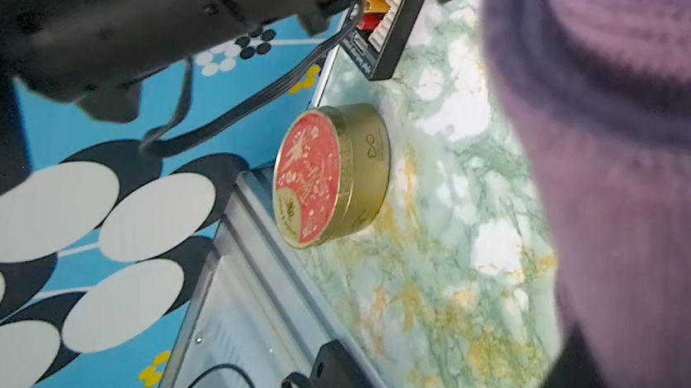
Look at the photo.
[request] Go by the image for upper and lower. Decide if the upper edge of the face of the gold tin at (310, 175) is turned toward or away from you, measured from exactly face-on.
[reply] Toward me.
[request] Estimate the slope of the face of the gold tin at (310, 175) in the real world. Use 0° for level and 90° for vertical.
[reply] 1°.
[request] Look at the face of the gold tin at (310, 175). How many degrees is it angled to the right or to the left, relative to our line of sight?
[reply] 62° to the left.
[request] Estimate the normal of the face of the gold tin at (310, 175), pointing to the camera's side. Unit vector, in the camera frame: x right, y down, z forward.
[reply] [-0.85, 0.10, -0.51]
